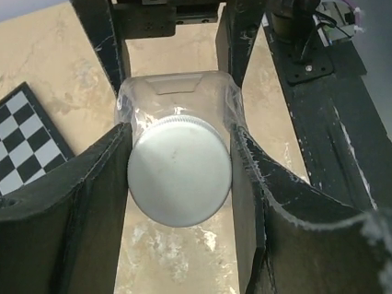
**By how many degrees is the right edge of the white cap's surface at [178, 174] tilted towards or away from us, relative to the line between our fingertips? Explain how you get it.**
Normal (right, down, forward): [-0.01, 0.19, -0.98]
Line between the fingertips: [1.00, 0.00, 0.01]
Result: 1° towards.

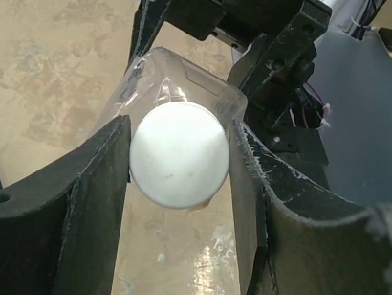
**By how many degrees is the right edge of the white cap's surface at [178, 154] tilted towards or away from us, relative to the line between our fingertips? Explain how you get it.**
Normal (right, down, forward): [0.01, -0.02, -1.00]
Line between the fingertips: [1.00, 0.00, 0.01]
Result: 0°.

